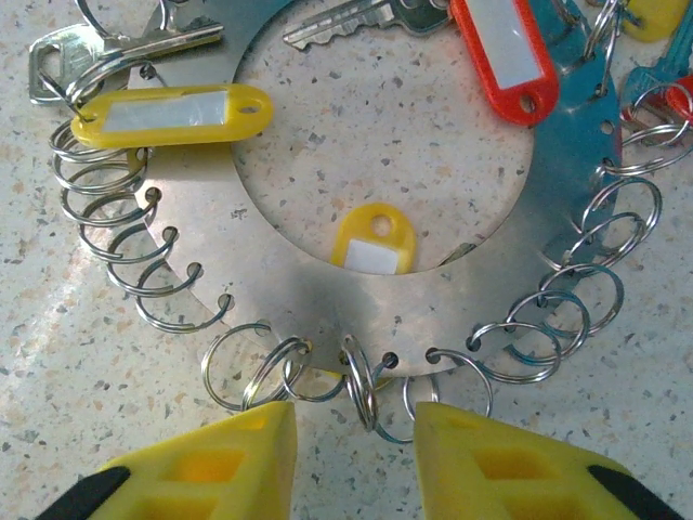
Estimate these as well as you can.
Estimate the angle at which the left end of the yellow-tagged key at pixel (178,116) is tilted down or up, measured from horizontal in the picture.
4 degrees down
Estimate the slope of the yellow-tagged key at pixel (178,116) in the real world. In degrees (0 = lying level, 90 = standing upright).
2 degrees
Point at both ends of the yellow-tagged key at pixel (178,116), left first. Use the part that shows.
(70,124) and (272,109)
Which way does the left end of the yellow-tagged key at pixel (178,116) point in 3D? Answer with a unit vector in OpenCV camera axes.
[-0.99, 0.11, -0.12]
